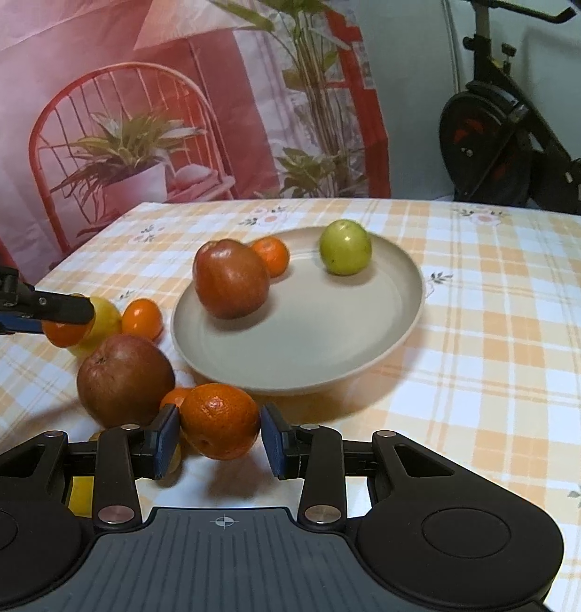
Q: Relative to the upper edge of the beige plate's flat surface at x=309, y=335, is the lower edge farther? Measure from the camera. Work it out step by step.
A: Normal (right, down, forward): [-0.19, -0.76, -0.62]
Result: no
